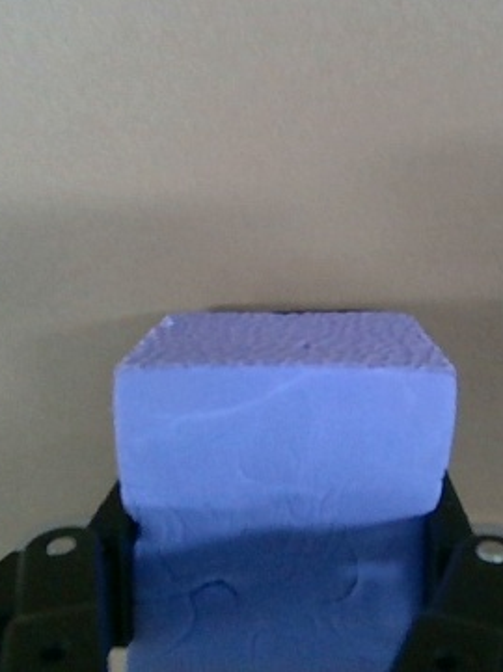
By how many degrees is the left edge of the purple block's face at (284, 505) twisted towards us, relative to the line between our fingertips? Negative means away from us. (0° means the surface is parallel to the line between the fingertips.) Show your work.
Normal (right, down, forward): [-0.03, 0.23, -0.97]
Line between the fingertips: [0.99, -0.01, -0.12]
Result: 5
